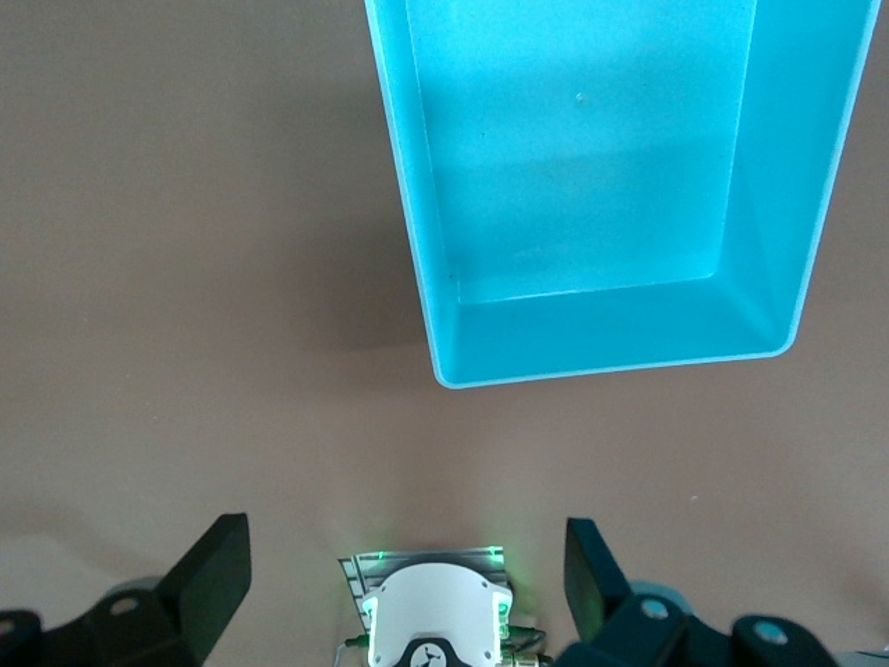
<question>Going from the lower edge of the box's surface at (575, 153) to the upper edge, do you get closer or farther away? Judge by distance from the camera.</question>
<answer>closer</answer>
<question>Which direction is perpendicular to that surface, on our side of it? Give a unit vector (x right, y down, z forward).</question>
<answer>(-0.02, 0.53, -0.85)</answer>
